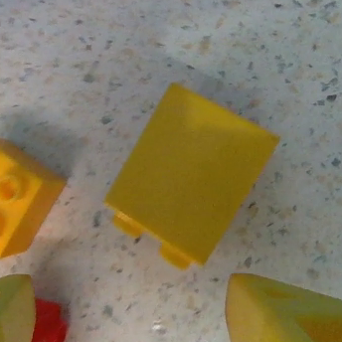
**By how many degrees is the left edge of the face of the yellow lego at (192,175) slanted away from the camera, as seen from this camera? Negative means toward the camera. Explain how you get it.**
Normal (right, down, forward): x=-0.16, y=-0.04, z=-0.99
Result: 6

